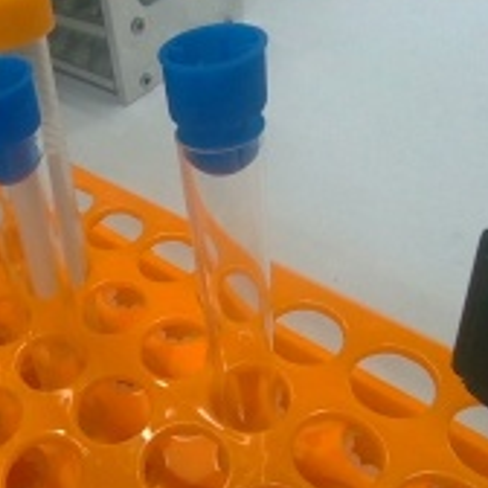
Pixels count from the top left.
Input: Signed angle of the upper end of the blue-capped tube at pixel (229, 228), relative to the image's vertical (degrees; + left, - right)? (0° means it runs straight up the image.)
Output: 5
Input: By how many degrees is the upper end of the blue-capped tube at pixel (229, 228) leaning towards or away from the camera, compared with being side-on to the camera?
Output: Towards the camera by 47 degrees
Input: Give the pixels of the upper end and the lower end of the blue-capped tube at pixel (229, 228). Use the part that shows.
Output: (210, 25) and (248, 429)
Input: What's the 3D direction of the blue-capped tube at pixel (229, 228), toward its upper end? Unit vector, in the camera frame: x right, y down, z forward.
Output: (-0.06, -0.73, -0.69)
